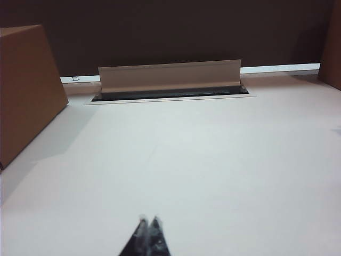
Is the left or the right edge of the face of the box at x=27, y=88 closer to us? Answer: The left edge
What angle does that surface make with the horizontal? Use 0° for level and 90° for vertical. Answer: 88 degrees
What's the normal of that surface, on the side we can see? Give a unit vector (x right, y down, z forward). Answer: x=0.99, y=-0.05, z=-0.10
